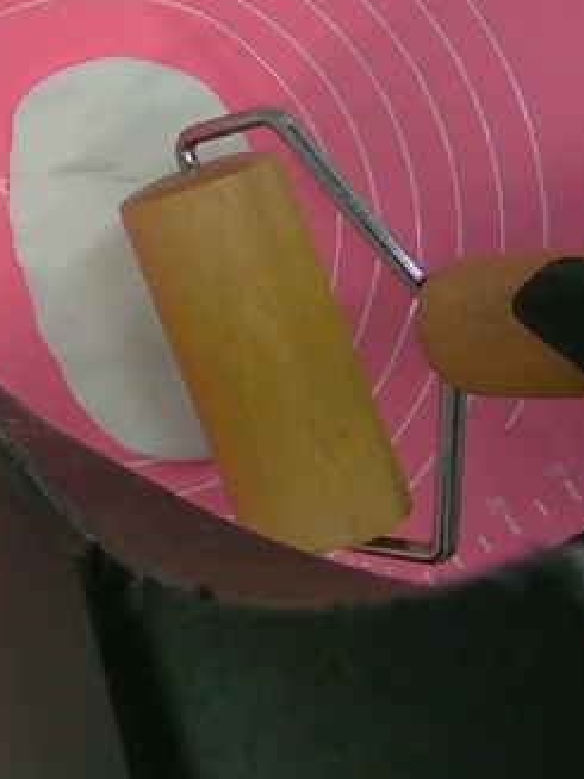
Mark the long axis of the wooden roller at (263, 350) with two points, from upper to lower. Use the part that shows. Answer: (191, 169) and (341, 546)
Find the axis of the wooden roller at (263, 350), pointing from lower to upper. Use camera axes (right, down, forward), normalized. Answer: (-0.31, -0.93, -0.18)
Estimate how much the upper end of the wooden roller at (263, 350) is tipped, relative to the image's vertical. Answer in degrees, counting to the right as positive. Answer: -22
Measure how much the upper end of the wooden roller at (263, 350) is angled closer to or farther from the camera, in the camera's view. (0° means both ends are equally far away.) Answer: 8° closer to the camera
